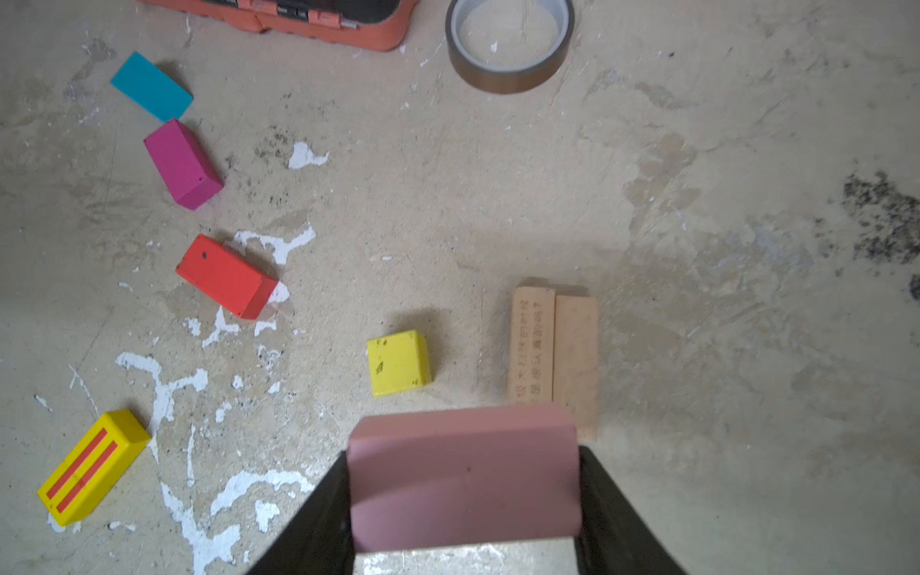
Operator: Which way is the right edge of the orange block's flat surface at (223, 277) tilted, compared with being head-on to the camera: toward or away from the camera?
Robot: toward the camera
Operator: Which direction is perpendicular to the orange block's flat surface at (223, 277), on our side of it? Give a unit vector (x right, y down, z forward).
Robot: x=-0.08, y=-0.19, z=-0.98
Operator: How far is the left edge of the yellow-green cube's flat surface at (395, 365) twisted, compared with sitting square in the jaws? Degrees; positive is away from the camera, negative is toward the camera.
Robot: 7
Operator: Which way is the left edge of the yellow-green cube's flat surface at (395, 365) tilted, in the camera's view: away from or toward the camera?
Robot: away from the camera
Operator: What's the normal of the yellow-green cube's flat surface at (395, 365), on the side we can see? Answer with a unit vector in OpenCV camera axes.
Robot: x=-0.11, y=-0.19, z=-0.98
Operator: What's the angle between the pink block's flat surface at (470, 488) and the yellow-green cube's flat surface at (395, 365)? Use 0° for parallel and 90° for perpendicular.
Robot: 12°
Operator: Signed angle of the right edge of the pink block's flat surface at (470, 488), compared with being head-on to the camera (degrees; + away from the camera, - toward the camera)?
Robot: -2
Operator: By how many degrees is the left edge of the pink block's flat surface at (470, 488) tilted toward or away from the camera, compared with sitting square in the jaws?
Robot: away from the camera by 4°
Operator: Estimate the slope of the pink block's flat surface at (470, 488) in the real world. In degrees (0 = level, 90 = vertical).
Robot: 12°
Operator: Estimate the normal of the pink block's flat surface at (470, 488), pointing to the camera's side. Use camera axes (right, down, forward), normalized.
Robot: x=-0.06, y=0.01, z=-1.00
